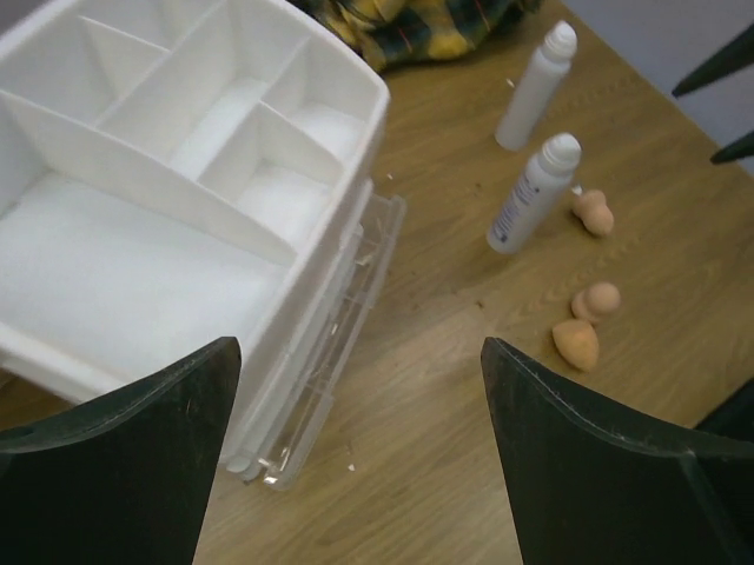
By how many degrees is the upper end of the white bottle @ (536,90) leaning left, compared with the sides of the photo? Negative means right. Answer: -27
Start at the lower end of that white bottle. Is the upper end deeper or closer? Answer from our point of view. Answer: closer
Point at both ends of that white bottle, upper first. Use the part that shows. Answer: (569,24) and (507,148)
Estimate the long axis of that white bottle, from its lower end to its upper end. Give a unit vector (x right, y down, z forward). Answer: x=0.12, y=-0.48, z=-0.87
